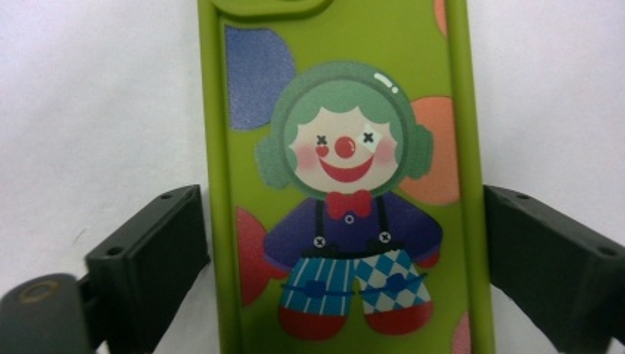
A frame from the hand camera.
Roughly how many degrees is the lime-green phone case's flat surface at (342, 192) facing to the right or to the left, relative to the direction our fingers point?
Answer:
0°.
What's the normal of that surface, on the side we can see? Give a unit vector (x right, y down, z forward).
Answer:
(0.00, -0.01, -1.00)
